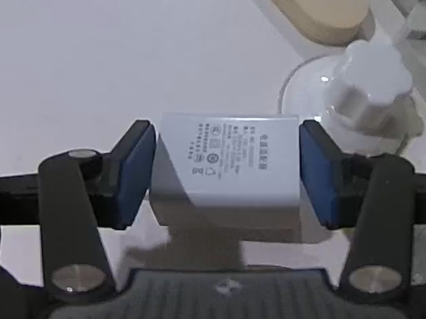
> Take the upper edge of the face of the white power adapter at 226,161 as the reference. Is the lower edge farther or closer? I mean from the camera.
closer
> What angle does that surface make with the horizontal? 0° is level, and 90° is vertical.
14°
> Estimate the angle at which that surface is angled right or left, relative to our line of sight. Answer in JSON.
{"direction": "left", "degrees": 4}
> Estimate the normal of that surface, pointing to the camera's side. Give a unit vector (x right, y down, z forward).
x=-0.09, y=-0.44, z=-0.89
